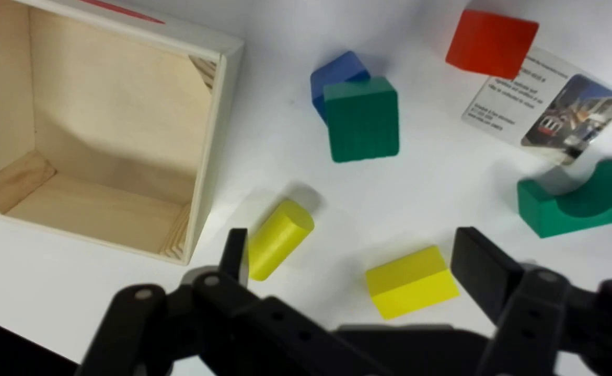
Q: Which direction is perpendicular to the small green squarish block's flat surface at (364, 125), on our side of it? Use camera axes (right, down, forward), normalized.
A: [-0.05, 0.40, -0.91]
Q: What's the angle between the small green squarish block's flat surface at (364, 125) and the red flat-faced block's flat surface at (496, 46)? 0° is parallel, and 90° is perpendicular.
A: 7 deg.
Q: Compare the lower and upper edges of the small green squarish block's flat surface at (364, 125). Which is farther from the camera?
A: The lower edge.
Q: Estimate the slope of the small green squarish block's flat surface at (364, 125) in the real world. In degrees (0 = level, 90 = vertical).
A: 7 deg.
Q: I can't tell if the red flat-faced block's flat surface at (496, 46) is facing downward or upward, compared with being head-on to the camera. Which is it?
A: Downward.
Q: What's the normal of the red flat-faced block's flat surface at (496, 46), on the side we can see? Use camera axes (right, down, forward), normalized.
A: [-0.06, 0.51, -0.86]
